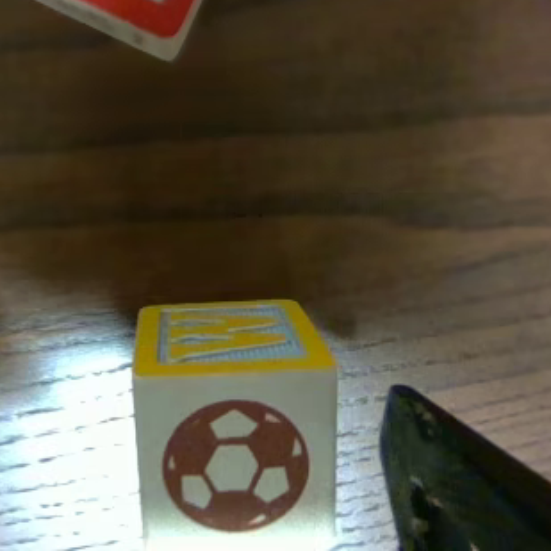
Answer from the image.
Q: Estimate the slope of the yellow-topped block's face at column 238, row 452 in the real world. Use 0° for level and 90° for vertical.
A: 3 deg
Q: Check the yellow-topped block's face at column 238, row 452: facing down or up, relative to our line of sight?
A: down
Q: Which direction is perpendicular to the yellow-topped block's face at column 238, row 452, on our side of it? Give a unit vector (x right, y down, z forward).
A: x=0.14, y=0.25, z=-0.96
